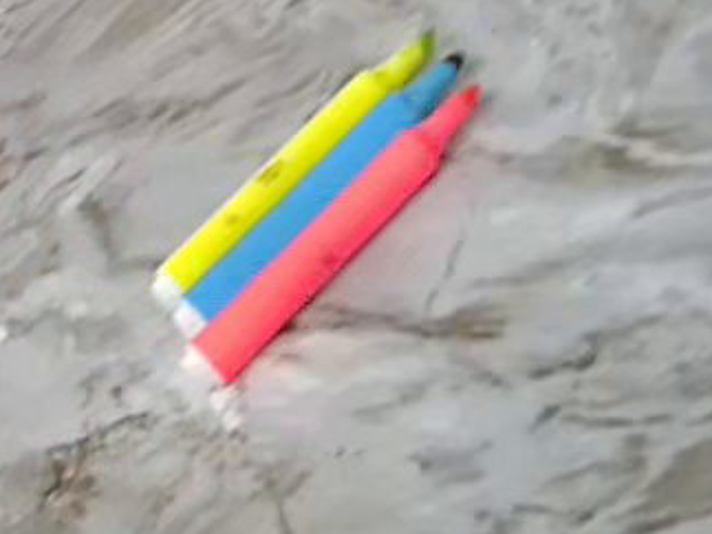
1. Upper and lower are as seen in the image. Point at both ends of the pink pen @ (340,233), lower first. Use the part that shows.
(207,367) and (478,92)
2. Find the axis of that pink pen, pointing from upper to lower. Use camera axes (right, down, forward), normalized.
(-0.68, 0.68, -0.27)
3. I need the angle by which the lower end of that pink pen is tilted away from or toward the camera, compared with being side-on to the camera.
16 degrees toward
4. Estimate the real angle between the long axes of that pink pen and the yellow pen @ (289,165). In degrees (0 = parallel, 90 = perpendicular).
1 degree
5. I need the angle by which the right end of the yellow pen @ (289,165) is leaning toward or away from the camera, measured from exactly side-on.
17 degrees away
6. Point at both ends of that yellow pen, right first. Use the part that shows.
(427,32) and (158,292)
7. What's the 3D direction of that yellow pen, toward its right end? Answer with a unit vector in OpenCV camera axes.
(0.69, -0.67, 0.28)
